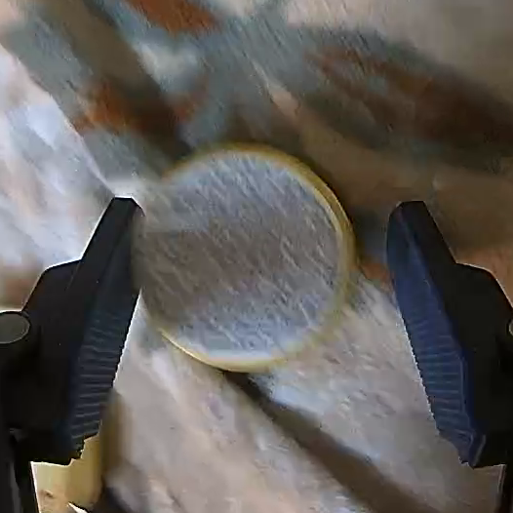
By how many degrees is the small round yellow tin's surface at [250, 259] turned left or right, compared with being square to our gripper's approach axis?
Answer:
left by 19°
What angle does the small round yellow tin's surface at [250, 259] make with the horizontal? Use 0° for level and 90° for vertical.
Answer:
12°
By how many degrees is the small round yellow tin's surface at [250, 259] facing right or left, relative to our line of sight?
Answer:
left by 17°
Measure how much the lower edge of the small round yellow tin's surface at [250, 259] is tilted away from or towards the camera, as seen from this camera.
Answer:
towards the camera by 1°
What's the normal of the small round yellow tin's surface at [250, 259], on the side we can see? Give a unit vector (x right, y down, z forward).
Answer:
(-0.28, -0.03, -0.96)
